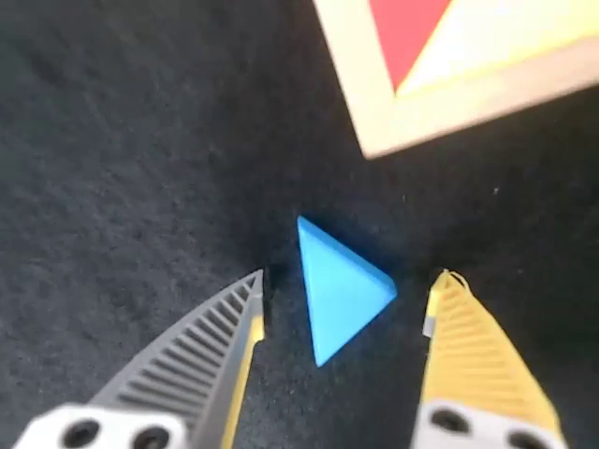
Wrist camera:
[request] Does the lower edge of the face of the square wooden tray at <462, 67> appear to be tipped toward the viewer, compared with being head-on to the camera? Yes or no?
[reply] No.
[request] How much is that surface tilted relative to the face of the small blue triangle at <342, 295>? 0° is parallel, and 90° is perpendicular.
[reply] 5 degrees.
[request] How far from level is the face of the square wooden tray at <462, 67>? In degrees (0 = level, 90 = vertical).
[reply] 2 degrees.
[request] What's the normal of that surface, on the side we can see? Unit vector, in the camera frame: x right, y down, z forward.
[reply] x=0.04, y=0.50, z=-0.86
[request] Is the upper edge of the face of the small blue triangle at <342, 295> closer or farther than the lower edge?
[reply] Closer.
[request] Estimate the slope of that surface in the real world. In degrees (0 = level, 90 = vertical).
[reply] 3 degrees.
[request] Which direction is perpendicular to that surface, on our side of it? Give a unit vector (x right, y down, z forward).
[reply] x=0.02, y=0.42, z=-0.91
